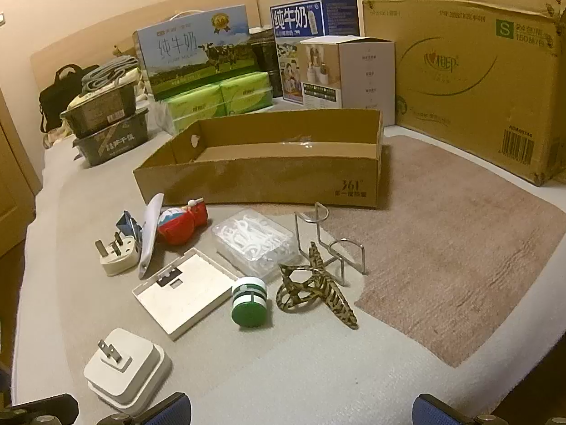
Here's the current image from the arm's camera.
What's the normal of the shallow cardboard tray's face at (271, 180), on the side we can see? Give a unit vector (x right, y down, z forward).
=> x=-0.25, y=0.55, z=-0.80
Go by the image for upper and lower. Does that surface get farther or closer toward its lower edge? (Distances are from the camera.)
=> farther
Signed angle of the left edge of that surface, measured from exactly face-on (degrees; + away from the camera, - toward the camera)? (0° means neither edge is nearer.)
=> 18
